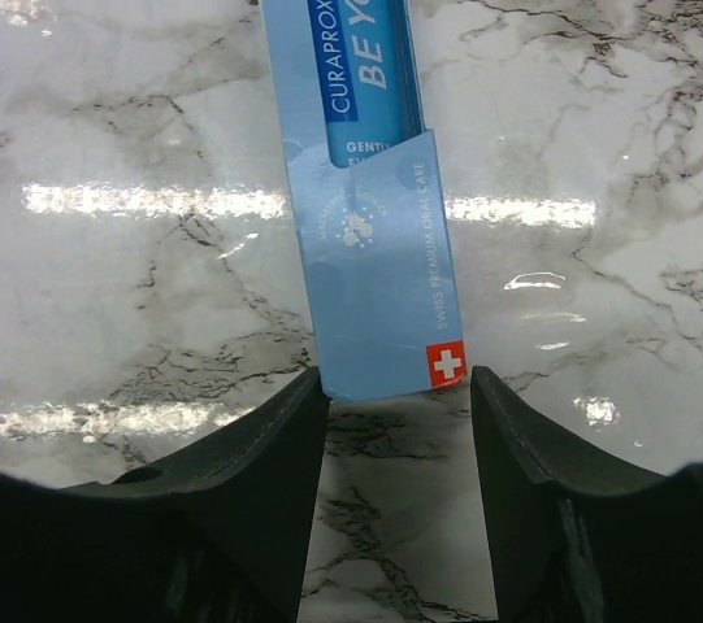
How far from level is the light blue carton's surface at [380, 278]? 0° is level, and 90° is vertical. 2°
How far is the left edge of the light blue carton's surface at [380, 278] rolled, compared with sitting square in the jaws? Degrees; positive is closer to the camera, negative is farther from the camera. 7
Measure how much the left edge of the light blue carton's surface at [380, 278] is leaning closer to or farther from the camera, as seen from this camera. closer to the camera by 3°
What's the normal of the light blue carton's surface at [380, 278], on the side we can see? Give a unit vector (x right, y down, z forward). (0.00, 0.07, -1.00)
